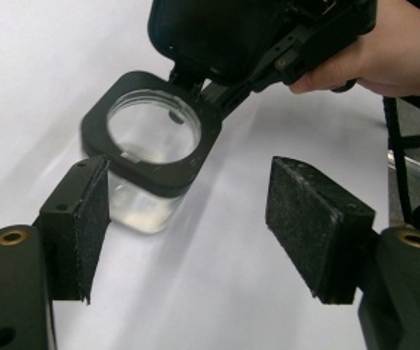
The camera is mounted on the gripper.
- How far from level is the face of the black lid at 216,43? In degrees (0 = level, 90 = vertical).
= 81°
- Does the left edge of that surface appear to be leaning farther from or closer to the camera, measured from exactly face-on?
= Farther
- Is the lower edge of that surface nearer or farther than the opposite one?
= Farther
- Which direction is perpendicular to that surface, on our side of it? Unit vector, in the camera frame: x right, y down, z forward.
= (-0.26, 0.68, -0.68)
